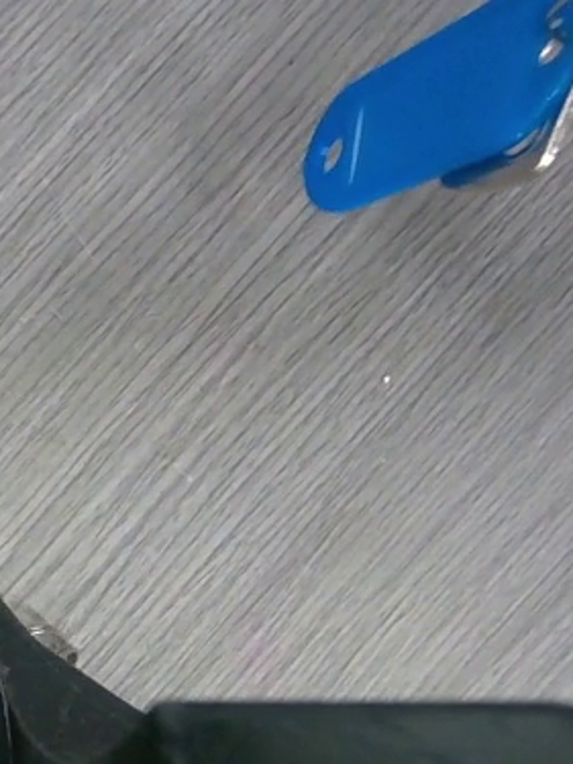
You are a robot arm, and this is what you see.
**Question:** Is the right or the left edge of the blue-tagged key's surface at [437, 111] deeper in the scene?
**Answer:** Left

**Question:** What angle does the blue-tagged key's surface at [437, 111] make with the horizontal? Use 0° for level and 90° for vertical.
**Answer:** 86°

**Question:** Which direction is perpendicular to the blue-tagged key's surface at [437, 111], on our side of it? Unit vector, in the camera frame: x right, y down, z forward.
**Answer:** (-0.78, 0.00, -0.62)

